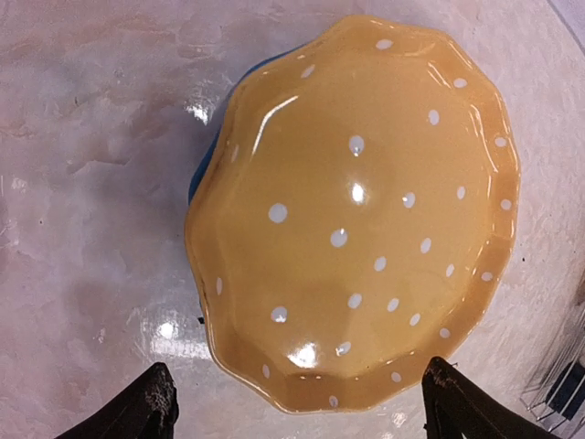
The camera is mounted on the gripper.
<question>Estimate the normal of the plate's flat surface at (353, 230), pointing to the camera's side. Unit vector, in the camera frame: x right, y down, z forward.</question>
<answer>(0.39, 0.25, -0.89)</answer>
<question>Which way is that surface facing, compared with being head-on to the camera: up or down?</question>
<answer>down</answer>
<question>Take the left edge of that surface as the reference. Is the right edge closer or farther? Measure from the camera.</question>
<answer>farther</answer>
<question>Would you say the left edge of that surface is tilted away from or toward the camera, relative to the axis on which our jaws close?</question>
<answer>toward</answer>
